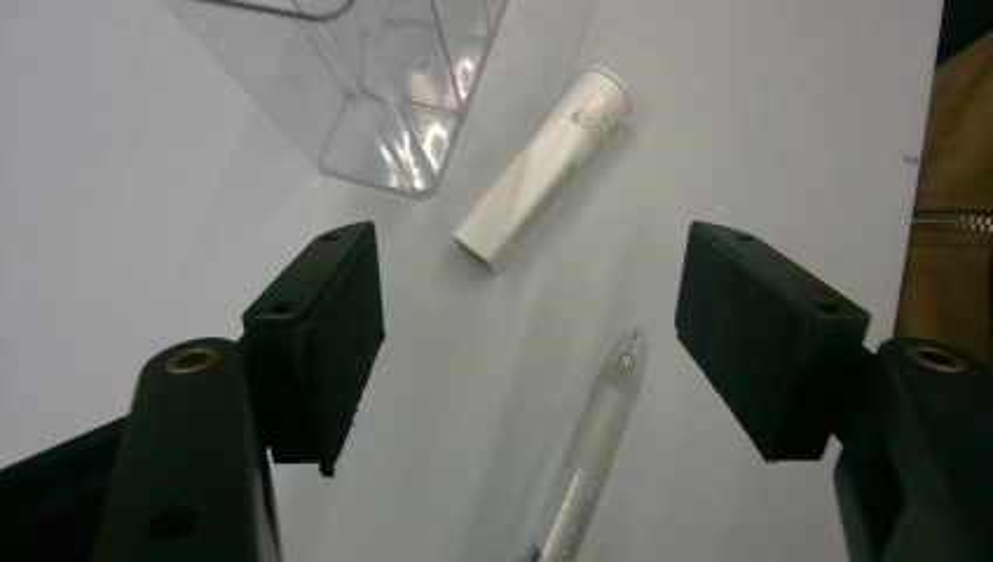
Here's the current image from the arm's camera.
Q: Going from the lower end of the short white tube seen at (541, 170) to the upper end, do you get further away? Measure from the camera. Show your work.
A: Ends: upper (620, 81); lower (469, 251)
Axis, lower to upper (right, down, forward): (0.66, -0.75, 0.08)
Result: yes
